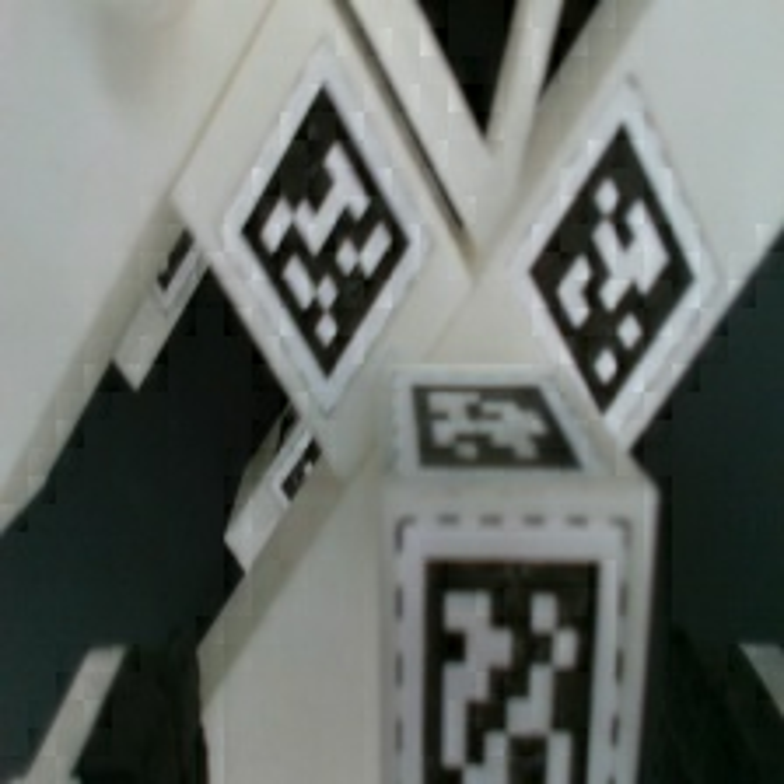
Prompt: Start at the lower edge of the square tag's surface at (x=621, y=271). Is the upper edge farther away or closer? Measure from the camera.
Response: Closer

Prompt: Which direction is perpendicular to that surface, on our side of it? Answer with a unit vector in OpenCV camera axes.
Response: x=-0.02, y=0.27, z=-0.96

